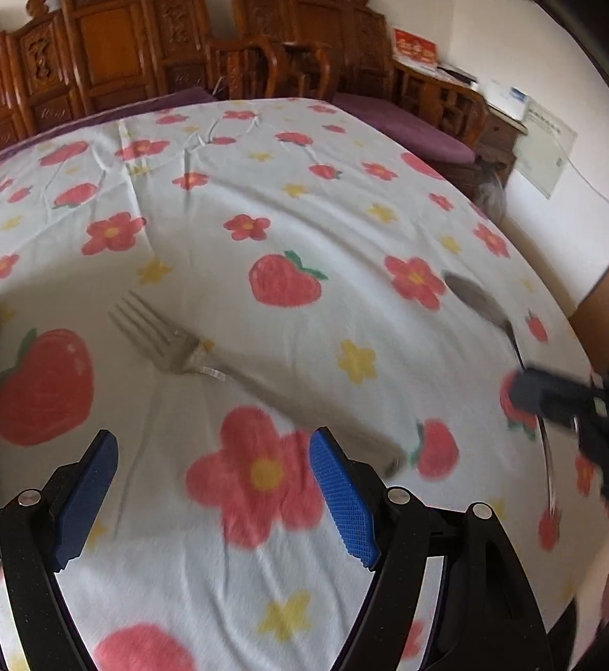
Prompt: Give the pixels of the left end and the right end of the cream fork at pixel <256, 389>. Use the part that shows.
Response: <108, 312> and <403, 463>

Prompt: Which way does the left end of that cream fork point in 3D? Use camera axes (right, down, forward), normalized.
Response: x=-0.91, y=-0.42, z=0.07

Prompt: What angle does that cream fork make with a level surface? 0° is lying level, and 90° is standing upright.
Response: 0°.

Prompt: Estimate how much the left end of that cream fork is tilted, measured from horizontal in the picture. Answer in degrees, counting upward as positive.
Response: 27

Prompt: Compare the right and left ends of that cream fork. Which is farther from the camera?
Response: Left.

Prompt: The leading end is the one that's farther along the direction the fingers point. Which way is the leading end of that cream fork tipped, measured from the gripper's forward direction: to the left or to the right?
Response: Left.

